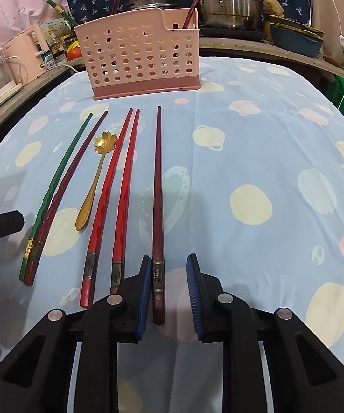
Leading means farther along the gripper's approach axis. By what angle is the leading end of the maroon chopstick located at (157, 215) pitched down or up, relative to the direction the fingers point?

up by 43°

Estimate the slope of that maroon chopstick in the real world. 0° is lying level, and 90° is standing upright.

0°

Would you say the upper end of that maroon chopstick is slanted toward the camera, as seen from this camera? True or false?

false

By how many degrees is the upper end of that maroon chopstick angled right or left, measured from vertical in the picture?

0°

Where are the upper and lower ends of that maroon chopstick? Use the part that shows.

(159, 106) and (159, 325)

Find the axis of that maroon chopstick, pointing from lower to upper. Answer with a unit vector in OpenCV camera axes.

(-0.04, -0.83, 0.56)

